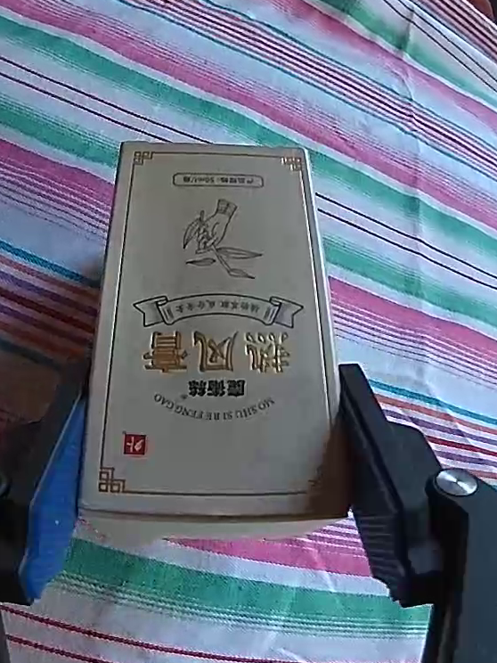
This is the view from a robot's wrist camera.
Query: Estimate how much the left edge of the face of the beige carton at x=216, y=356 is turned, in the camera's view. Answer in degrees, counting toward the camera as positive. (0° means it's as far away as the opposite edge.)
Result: 4
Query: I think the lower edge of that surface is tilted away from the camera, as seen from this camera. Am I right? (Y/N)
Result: N
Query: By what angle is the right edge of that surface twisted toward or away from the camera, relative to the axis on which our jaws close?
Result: Away by 3°
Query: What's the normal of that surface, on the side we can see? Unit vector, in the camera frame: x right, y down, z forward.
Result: (0.11, -0.41, -0.91)
